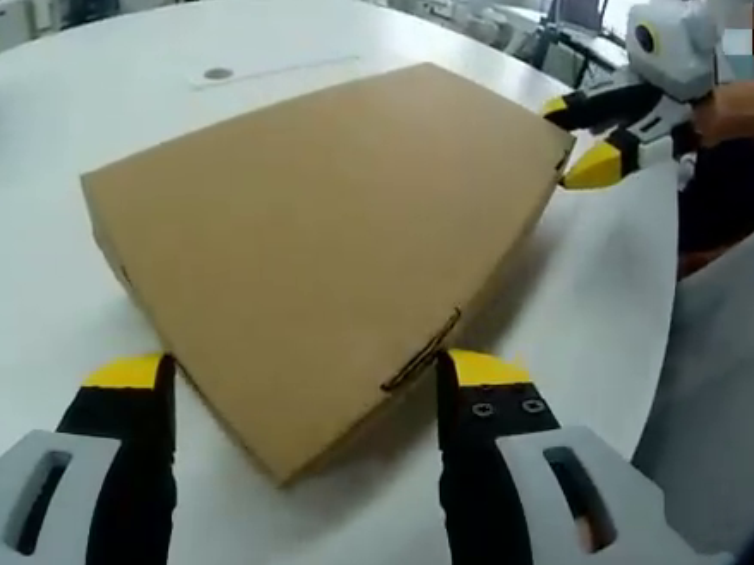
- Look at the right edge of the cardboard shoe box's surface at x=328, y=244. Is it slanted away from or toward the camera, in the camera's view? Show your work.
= Normal (right, down, forward): [0.23, -0.57, -0.79]
Result: Away
